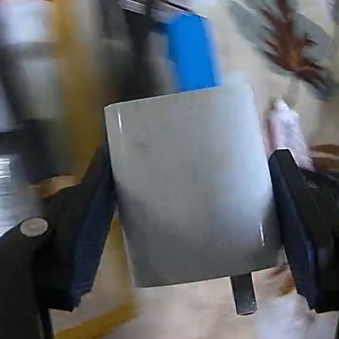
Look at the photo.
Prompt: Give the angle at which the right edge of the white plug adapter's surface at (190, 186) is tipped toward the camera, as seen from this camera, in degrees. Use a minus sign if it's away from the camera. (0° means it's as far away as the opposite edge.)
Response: 1

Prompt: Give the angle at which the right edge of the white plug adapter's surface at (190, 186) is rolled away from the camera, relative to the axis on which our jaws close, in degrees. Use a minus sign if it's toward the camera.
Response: -1

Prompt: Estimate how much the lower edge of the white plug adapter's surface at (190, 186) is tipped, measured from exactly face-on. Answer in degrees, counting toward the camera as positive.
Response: -5

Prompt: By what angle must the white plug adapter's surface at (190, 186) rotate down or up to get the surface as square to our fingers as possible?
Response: Turn it 31 deg down.

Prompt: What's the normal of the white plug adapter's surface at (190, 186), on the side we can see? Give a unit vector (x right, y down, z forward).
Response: (-0.07, 0.03, -1.00)

